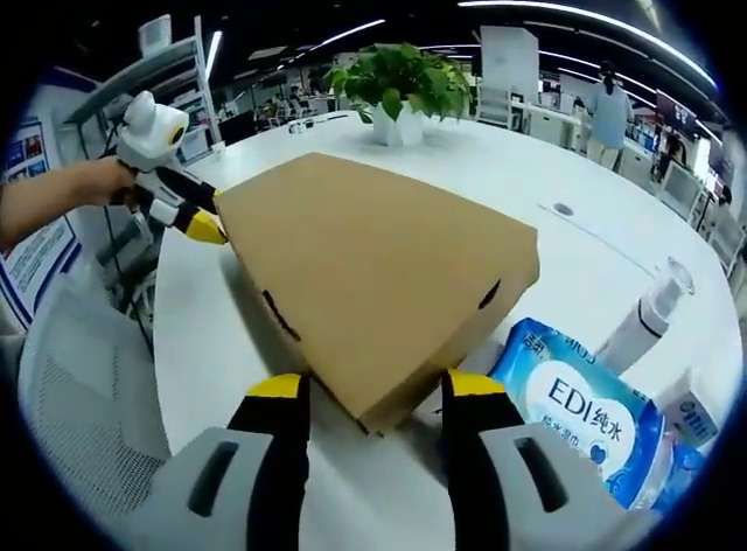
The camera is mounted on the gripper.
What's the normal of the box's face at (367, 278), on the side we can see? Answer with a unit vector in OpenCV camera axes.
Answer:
x=-0.12, y=-0.68, z=-0.72
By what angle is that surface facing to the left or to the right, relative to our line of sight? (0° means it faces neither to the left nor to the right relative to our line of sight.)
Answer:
to the left by 11 degrees
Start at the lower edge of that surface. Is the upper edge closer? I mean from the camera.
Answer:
no
